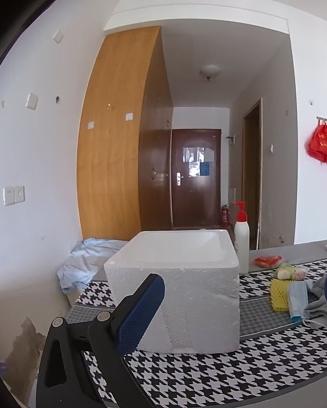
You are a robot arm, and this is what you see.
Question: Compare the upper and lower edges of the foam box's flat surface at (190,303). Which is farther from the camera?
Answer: The lower edge

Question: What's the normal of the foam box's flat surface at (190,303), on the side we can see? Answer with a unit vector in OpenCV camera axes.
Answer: (-0.27, 0.13, -0.96)

